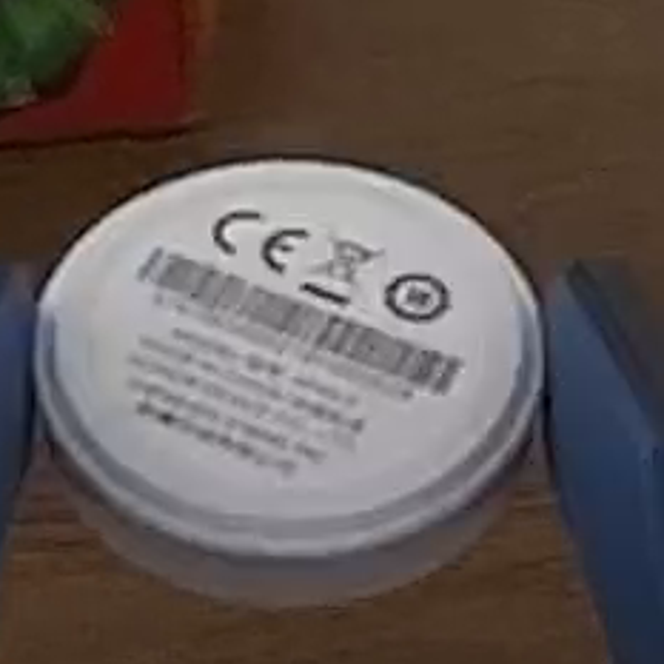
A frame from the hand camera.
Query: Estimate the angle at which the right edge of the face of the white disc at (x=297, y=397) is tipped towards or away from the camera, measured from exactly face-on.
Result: Towards the camera by 1°
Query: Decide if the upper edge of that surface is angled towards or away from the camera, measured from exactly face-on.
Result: Away from the camera
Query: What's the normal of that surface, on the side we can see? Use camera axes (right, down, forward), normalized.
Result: (-0.01, -0.68, -0.73)
